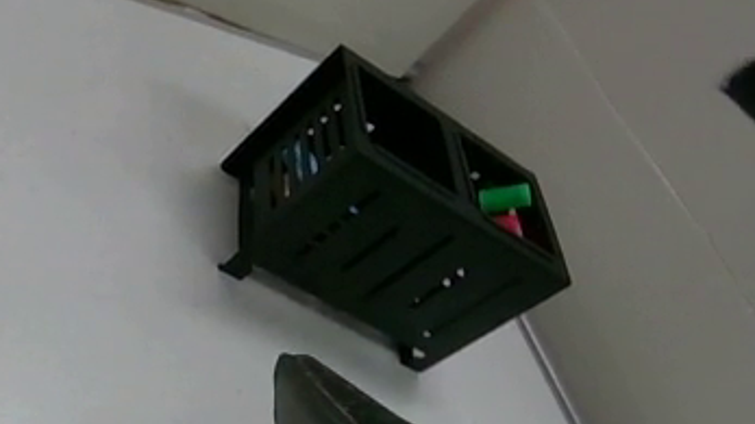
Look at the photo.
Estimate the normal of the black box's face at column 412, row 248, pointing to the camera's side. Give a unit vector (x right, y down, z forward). (0.07, 0.71, -0.70)
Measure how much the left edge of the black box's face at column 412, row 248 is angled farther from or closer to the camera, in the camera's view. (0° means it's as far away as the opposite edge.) 7 degrees closer to the camera
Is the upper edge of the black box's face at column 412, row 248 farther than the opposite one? no
